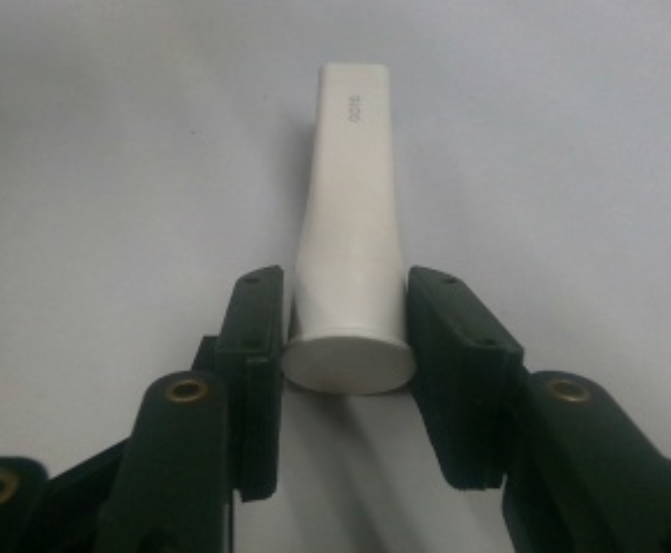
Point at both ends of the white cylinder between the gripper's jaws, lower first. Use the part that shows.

(350, 393) and (354, 65)

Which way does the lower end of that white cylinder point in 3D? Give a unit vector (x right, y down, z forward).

[-0.03, 0.82, -0.57]

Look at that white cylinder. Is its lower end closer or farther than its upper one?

Closer.

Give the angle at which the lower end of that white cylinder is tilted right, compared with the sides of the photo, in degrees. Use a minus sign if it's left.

-1

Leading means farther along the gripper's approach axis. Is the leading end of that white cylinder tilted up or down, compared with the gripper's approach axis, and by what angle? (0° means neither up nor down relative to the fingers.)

Up by 38°.

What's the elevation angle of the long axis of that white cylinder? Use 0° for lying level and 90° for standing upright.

2°.

